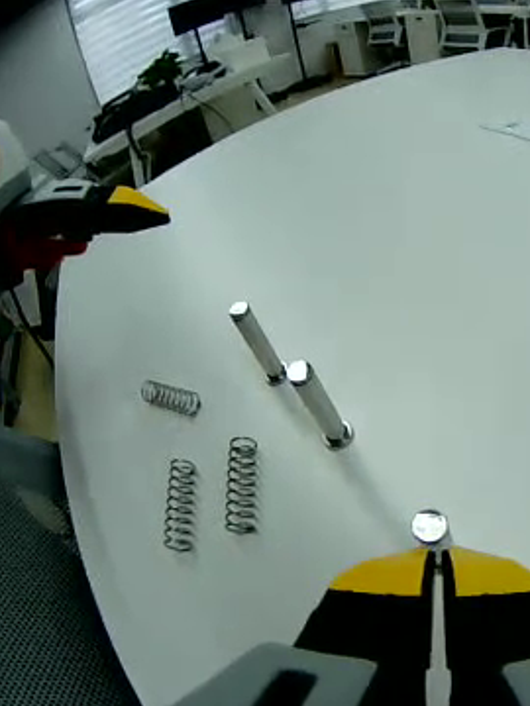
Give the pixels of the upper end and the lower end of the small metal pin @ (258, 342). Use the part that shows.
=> (234, 304) and (282, 381)
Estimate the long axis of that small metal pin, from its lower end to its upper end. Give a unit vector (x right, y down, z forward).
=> x=-0.41, y=-0.62, z=-0.67
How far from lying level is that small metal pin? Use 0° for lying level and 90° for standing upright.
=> 89 degrees
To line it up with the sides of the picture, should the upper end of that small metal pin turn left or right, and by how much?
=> turn it right by 32 degrees
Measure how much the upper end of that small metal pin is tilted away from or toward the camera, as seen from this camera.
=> toward by 41 degrees
